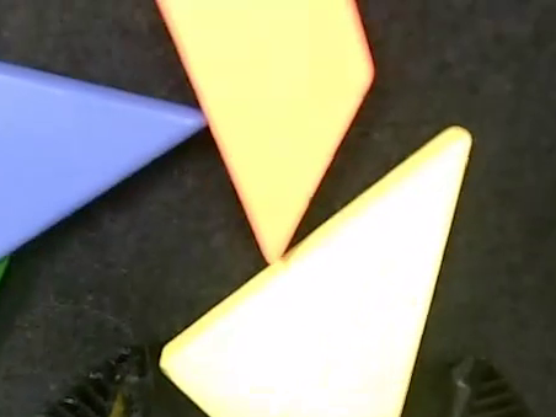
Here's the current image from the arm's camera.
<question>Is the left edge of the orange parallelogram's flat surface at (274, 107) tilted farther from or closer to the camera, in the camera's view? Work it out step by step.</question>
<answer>Normal (right, down, forward): (0.21, 0.31, -0.93)
Result: Closer</answer>
